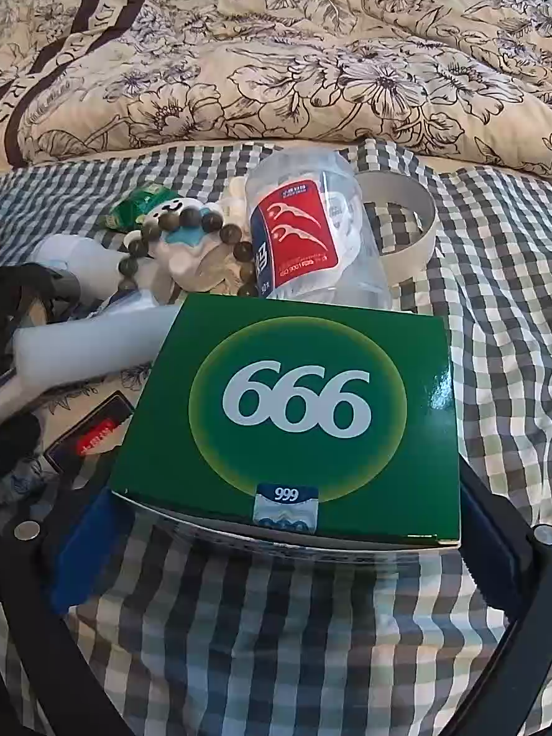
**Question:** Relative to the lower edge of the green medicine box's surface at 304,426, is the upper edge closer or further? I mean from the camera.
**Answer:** Further

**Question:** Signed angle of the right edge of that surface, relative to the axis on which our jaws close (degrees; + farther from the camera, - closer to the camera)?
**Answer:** -3

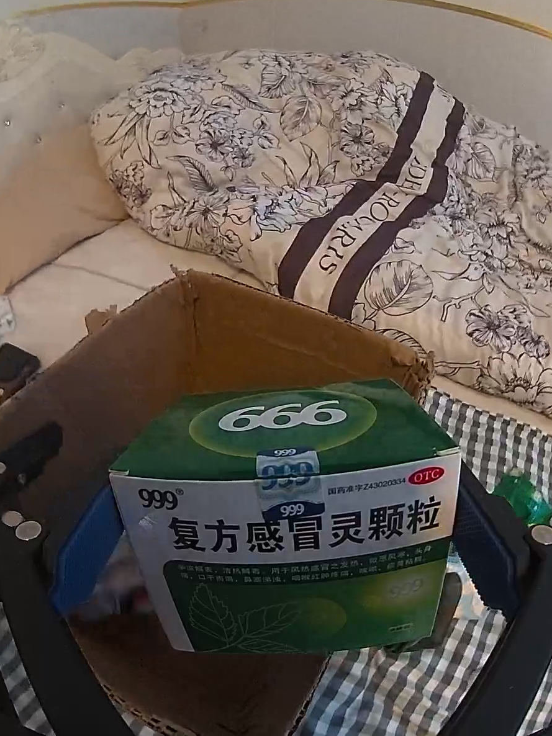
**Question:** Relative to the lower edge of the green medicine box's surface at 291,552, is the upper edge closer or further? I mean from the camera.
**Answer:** Closer

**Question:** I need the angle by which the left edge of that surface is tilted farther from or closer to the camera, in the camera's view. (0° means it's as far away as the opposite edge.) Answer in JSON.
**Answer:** {"direction": "none", "degrees": 0}

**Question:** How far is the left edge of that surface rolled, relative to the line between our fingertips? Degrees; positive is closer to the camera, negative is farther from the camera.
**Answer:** -1

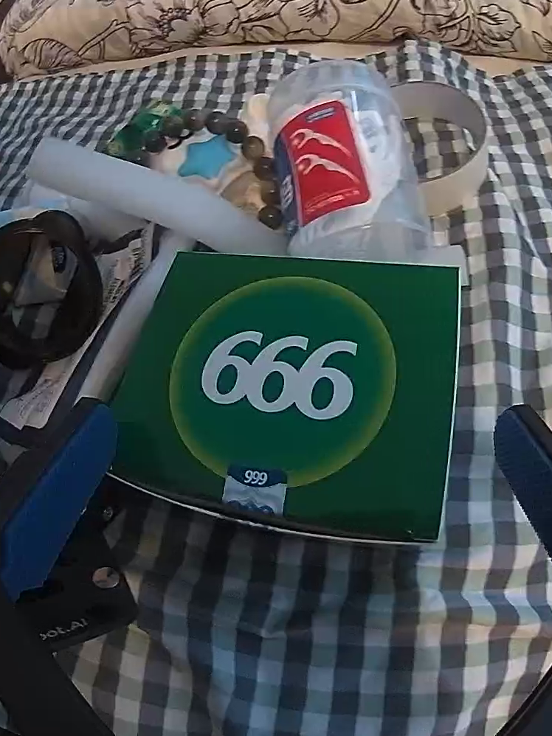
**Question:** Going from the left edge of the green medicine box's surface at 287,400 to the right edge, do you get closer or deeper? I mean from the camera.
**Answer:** Closer

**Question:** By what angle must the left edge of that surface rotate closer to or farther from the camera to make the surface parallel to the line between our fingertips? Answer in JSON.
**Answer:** {"turn": "closer", "degrees": 11}

